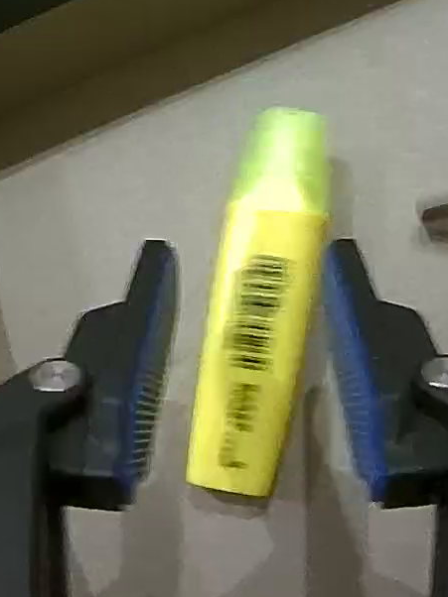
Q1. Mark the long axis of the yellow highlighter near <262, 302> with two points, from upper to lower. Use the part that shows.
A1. <294, 109> and <227, 492>

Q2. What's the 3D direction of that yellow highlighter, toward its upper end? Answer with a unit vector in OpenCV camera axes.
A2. (0.18, -0.97, 0.17)

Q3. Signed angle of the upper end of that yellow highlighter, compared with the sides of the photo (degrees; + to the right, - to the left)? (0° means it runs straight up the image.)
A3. 10

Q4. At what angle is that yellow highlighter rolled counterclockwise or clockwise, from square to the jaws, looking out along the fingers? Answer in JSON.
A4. {"direction": "CW", "degrees": 14}

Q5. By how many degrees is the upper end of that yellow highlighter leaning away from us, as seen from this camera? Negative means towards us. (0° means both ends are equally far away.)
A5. 11

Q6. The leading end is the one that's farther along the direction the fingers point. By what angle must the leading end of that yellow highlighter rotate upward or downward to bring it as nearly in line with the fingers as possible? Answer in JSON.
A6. {"turn": "down", "degrees": 46}

